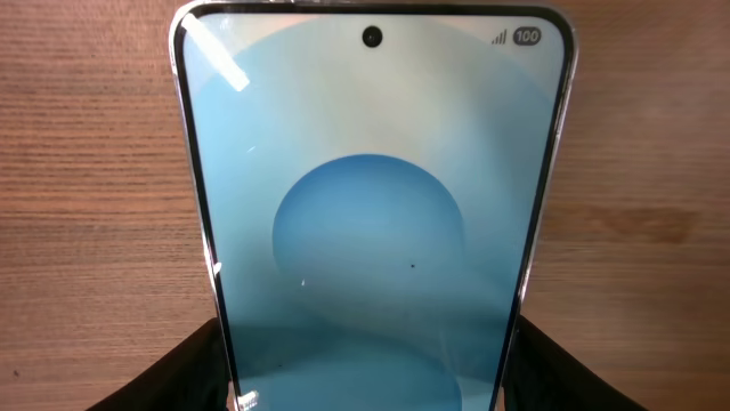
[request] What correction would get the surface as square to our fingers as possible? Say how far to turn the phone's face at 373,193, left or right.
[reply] turn it left by 1 degree
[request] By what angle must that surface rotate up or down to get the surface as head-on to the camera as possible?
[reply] turn it up by 18 degrees
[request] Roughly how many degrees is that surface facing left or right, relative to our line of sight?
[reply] right by 2 degrees
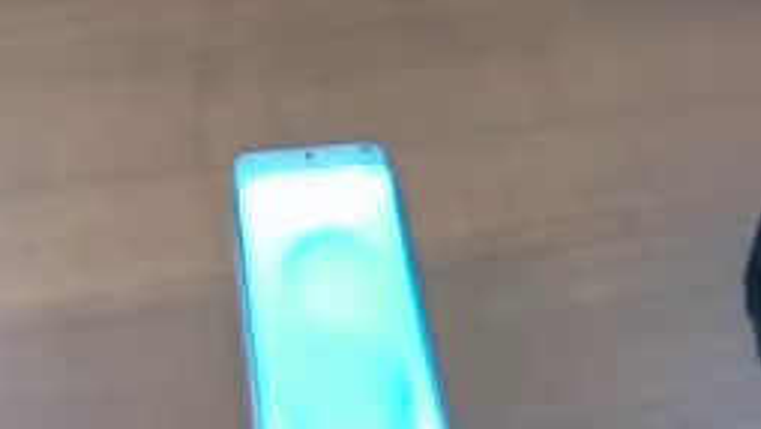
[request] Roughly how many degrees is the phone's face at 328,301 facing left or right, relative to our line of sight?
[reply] right by 8 degrees
